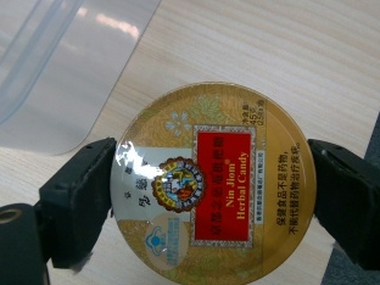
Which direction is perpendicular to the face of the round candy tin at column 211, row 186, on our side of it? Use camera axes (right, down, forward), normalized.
x=0.03, y=-0.06, z=-1.00
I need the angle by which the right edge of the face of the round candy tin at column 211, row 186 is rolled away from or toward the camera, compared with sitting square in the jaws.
away by 1°
